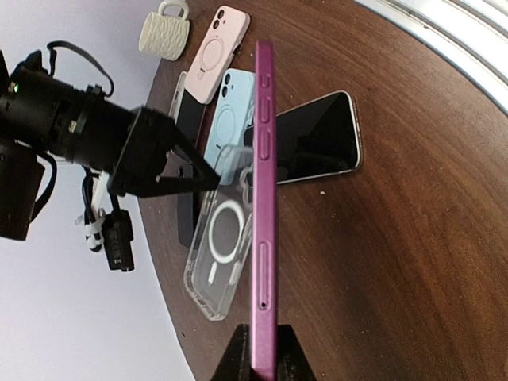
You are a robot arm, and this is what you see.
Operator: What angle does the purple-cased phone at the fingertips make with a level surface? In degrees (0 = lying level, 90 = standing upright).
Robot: 12°
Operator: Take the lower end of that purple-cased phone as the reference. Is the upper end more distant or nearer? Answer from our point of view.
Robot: more distant
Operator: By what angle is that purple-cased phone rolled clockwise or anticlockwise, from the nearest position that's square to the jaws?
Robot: 0°
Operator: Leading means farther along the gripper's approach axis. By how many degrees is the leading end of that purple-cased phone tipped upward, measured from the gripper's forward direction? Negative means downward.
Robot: 49
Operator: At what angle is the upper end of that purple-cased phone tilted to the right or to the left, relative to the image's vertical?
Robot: 0°
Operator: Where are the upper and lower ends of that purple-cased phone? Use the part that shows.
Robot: (264,41) and (265,380)
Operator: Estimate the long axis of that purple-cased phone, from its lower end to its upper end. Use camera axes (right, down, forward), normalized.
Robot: [0.01, -0.95, 0.31]
